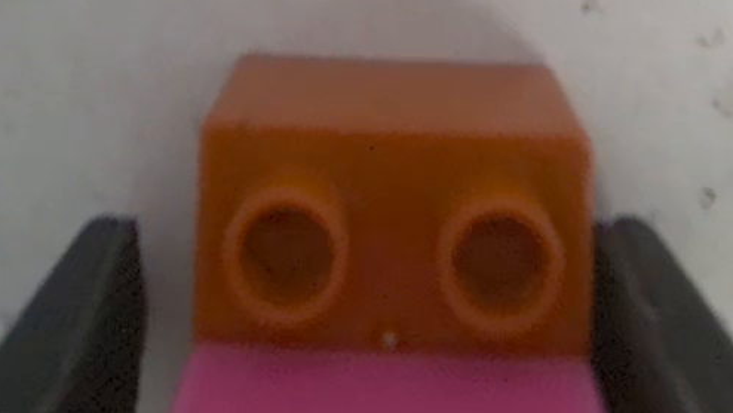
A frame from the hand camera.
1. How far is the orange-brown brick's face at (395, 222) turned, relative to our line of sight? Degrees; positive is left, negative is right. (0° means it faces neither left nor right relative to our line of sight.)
2
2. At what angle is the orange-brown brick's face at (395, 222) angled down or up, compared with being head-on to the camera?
24° down.
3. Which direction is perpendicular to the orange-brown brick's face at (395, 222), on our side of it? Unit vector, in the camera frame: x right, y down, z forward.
x=-0.06, y=0.39, z=-0.92
